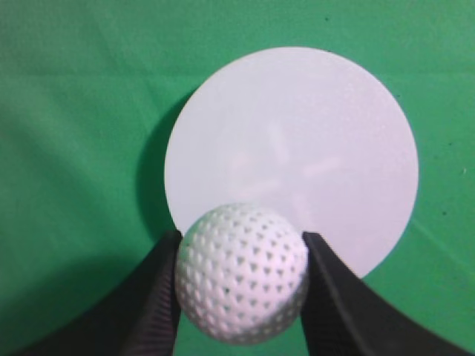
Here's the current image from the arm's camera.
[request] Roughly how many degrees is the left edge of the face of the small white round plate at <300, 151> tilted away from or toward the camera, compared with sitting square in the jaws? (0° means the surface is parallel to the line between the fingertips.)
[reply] 3° away from the camera
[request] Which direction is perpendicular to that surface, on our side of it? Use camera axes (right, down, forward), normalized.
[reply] [-0.06, 0.12, -0.99]
